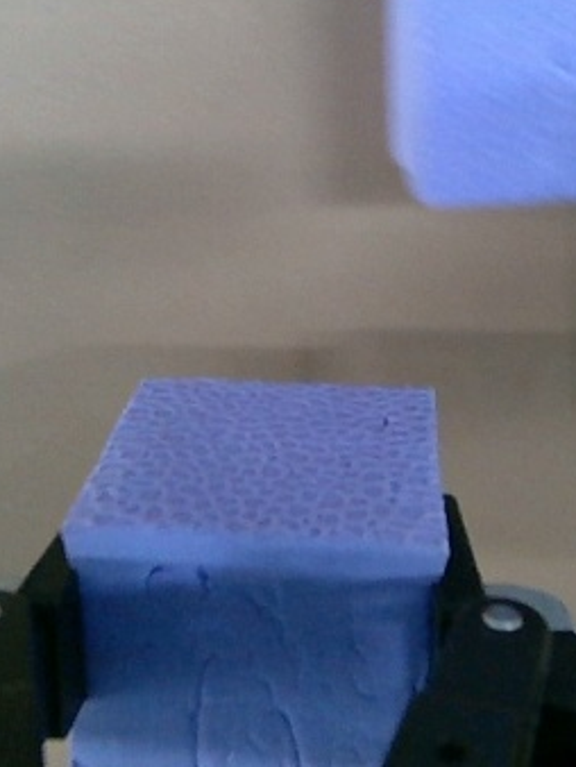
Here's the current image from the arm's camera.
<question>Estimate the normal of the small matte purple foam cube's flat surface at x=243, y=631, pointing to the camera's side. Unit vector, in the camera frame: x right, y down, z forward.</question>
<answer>(-0.08, 0.35, -0.93)</answer>
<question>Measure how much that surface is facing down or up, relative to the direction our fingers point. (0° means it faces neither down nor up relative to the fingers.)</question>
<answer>5 deg down.</answer>
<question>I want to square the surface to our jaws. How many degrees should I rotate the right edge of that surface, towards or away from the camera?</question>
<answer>Turn it 2 deg away from the camera.</answer>
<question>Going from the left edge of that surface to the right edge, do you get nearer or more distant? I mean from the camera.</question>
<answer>Nearer.</answer>
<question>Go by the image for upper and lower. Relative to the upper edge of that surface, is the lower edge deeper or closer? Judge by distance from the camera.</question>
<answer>Deeper.</answer>
